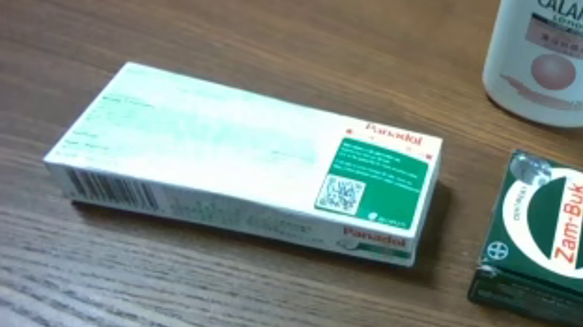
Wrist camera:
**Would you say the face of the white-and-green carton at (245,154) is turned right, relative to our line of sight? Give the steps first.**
Normal (right, down, forward): [-0.09, -0.62, -0.78]
Result: No

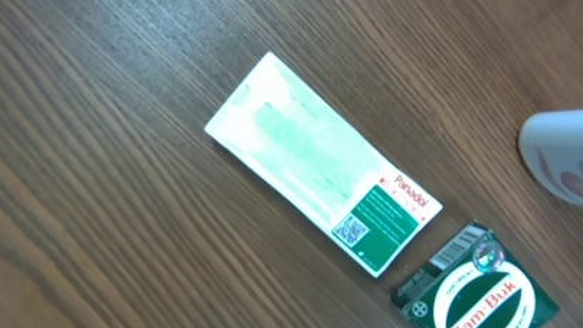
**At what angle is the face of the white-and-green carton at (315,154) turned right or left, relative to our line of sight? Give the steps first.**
Normal (right, down, forward): [0.04, 0.04, -1.00]
Result: Right by 5 deg

